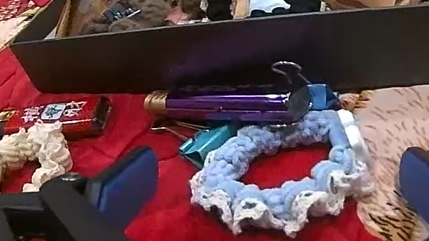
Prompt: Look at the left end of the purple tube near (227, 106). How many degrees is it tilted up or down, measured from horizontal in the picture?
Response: 2° up

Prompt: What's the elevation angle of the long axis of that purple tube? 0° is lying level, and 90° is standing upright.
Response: 7°

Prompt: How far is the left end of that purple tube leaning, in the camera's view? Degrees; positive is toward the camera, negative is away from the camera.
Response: -38

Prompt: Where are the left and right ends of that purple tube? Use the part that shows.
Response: (144, 102) and (310, 108)

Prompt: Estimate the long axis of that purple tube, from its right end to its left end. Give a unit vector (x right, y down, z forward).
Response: x=-0.79, y=-0.05, z=0.61

